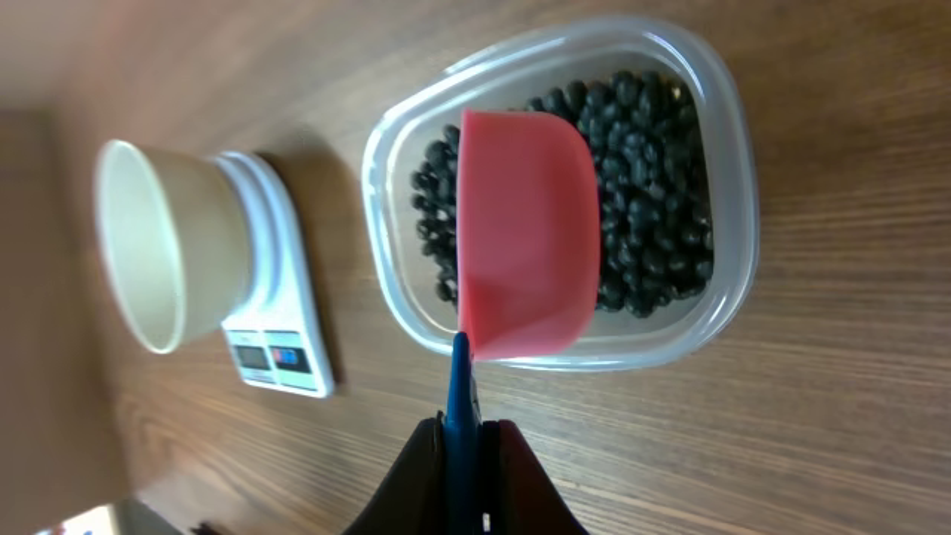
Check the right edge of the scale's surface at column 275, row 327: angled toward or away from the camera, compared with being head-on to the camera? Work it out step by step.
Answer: Normal (right, down, forward): [-0.59, 0.29, -0.75]
Result: Toward the camera
